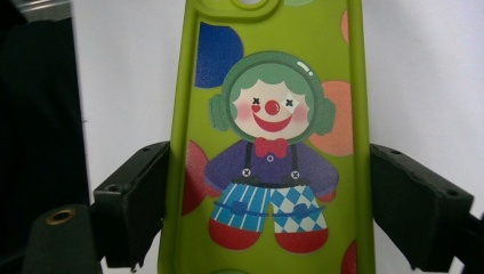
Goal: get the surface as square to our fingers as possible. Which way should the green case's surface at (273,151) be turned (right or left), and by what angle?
turn it right by 1 degree
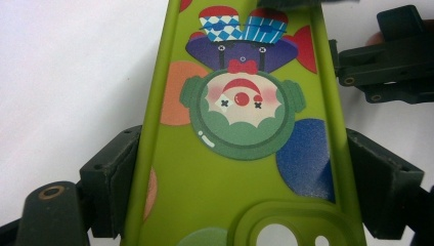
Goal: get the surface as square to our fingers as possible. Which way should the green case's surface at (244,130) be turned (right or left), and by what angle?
turn it right by 2 degrees
